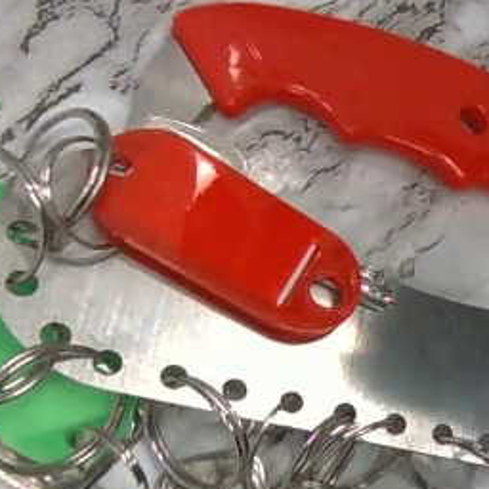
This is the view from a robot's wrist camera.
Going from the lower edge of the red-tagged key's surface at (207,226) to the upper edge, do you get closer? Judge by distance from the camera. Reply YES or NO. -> NO
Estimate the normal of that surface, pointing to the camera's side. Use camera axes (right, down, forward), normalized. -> (0.13, -0.26, -0.96)
